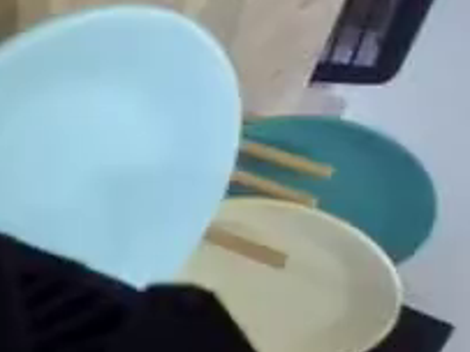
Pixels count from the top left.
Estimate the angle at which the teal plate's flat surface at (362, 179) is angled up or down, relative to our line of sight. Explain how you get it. Normal (right, down, forward): x=-0.13, y=0.58, z=-0.80
Result: down by 36°
